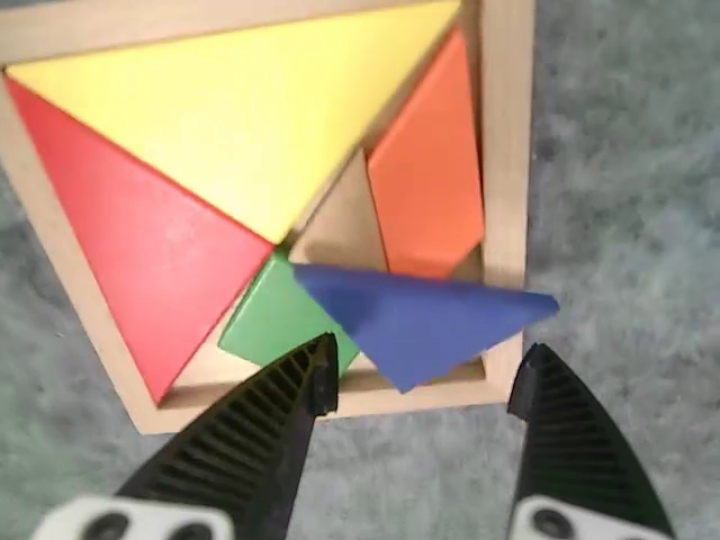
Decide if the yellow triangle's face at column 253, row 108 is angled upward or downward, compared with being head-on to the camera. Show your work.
Normal (right, down, forward): [-0.04, 0.48, -0.88]
Result: down
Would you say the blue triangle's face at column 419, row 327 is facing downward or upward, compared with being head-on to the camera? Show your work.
Normal (right, down, forward): [-0.10, 0.59, -0.80]
Result: down
